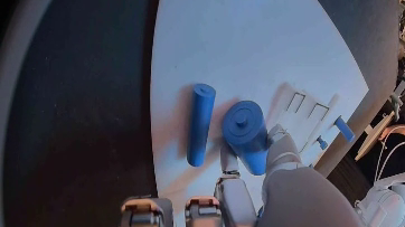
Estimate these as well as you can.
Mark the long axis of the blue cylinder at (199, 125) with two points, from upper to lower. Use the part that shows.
(206, 84) and (194, 166)
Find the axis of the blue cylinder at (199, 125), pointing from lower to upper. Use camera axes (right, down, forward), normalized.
[0.16, -0.84, -0.52]
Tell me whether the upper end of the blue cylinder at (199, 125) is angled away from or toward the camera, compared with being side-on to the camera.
toward
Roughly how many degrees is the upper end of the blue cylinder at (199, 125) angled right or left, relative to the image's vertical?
right by 8°
